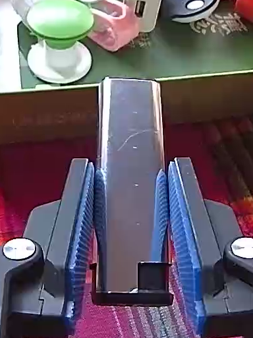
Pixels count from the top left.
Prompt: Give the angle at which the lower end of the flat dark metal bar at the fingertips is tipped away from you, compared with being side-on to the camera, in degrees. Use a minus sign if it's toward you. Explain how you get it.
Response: Ends: lower x=133, y=306; upper x=133, y=78
Axis, upper to lower (right, down, forward): x=-0.01, y=0.88, z=-0.47
Result: -27

